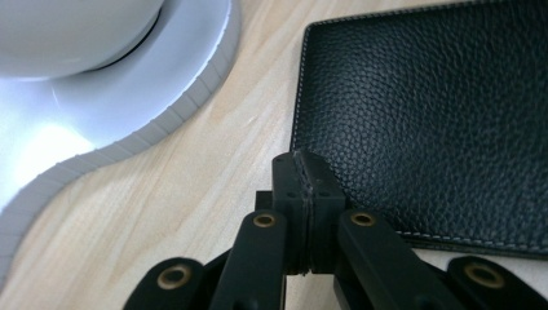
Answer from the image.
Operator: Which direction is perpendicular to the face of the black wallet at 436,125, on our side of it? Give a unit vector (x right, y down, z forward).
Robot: [-0.31, -0.22, -0.92]
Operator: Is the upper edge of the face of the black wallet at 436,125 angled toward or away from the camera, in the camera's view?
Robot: Away
